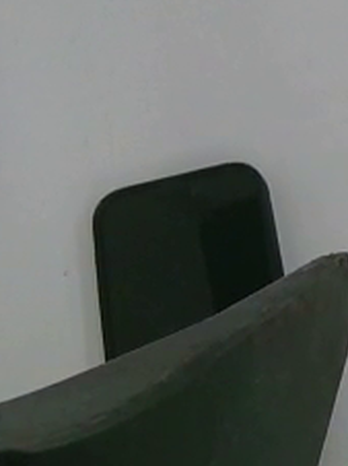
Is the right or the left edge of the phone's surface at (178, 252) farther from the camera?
The left edge
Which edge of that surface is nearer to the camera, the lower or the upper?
The lower edge
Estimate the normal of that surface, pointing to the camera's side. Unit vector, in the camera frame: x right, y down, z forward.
(-0.32, -0.32, -0.89)
